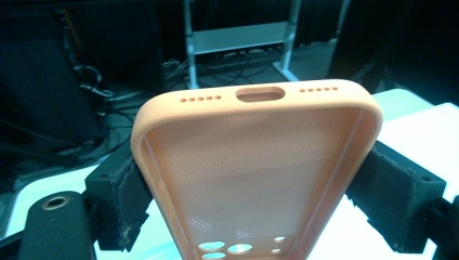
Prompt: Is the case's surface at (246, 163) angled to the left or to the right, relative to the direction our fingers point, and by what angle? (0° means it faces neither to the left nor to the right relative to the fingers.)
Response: to the right by 6°

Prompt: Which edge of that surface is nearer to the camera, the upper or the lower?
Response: the upper edge

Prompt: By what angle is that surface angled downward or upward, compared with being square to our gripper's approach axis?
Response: downward by 24°

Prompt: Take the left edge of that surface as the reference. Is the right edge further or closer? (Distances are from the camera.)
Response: further

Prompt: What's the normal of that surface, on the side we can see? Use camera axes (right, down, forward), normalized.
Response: x=0.09, y=0.68, z=-0.73

